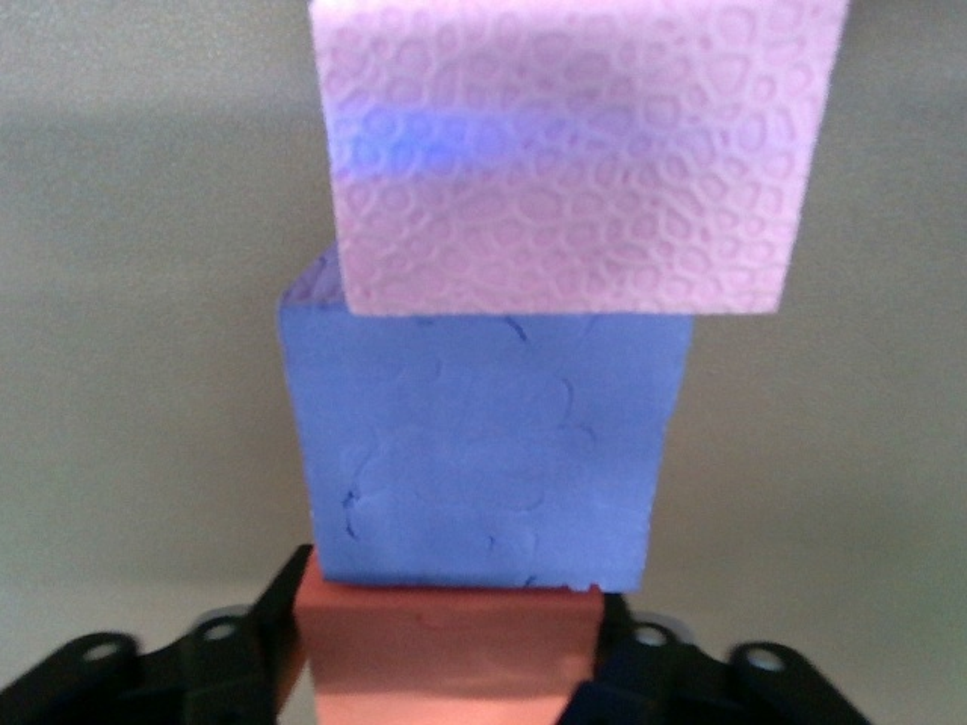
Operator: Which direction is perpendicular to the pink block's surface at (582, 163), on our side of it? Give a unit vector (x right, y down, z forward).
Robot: x=-0.01, y=0.48, z=-0.88
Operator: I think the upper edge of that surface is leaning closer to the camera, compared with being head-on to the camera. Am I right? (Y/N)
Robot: Y
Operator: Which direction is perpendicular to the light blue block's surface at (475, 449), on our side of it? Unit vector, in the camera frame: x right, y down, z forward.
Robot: x=0.00, y=0.47, z=-0.88
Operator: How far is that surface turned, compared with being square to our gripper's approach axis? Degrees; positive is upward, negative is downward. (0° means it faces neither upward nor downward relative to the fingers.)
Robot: -23
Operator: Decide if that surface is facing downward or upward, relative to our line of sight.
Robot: Down.
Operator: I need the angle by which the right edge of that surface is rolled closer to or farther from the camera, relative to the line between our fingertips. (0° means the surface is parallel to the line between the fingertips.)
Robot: 0 degrees.
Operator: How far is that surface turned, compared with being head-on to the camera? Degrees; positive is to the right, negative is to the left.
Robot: -1
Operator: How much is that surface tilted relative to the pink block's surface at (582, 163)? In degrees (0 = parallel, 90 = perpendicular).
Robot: 1 degree.
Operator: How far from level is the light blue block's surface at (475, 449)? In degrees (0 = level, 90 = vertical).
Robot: 2 degrees.
